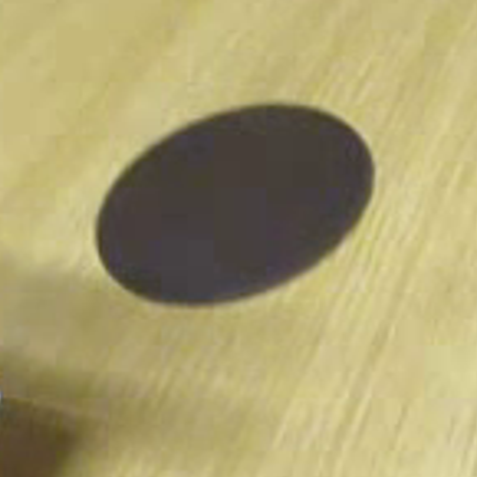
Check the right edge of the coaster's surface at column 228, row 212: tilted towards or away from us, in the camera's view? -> Towards.
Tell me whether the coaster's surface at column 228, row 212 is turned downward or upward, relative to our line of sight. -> Up.
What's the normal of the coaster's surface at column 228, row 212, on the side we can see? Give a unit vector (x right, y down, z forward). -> x=-0.33, y=-0.65, z=-0.68
